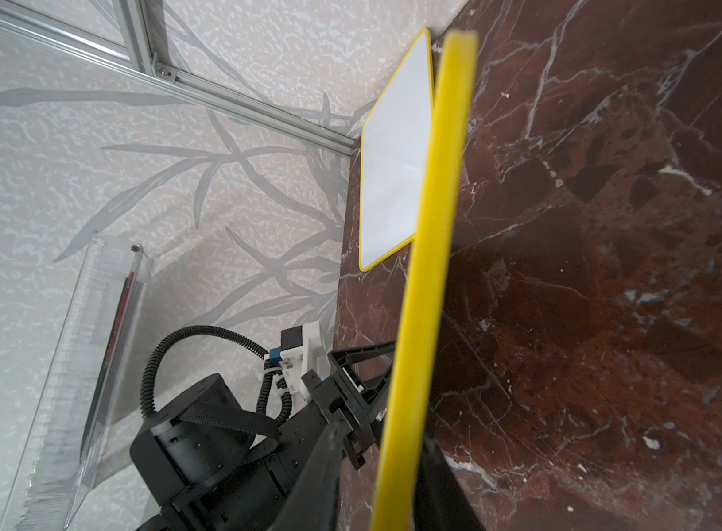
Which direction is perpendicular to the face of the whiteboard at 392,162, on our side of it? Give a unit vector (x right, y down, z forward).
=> x=-0.90, y=-0.17, z=-0.41
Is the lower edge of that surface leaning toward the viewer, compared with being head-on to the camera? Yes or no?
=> yes
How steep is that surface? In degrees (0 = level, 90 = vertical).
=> 0 degrees
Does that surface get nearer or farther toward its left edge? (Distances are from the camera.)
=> farther
